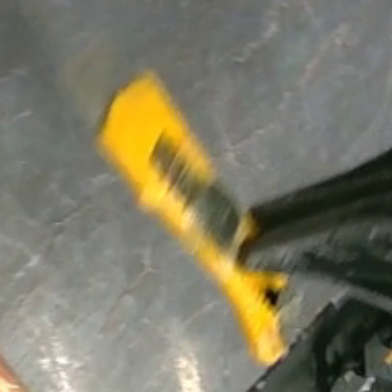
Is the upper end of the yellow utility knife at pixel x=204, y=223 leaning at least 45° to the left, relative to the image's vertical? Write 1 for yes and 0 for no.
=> 0
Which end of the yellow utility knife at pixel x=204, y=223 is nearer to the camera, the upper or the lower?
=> The upper end
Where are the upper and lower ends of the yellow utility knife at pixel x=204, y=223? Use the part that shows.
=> x=117, y=92 and x=289, y=352
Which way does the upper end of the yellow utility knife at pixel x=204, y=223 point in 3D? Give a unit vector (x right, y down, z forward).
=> [-0.38, -0.58, -0.72]
